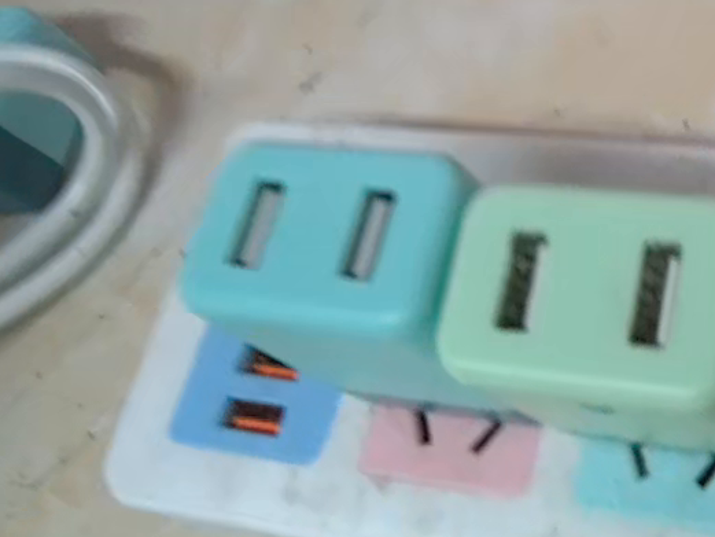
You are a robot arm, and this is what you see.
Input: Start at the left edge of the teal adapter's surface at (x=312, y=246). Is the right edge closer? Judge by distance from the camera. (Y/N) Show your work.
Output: Normal (right, down, forward): x=-0.57, y=-0.39, z=-0.72
Result: Y
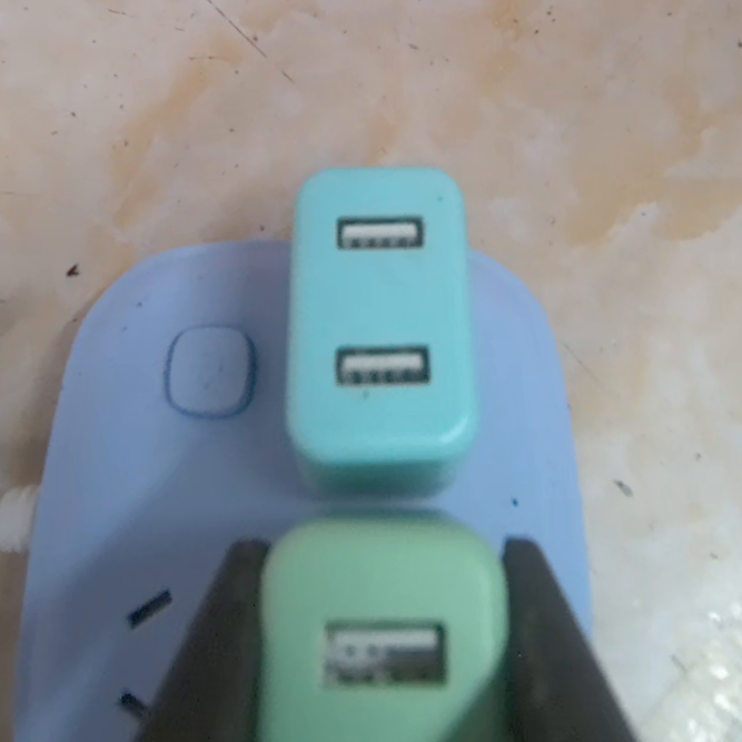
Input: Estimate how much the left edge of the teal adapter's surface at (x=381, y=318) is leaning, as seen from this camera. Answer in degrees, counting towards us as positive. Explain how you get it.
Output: Normal (right, down, forward): x=0.04, y=-0.24, z=-0.97
Result: 3
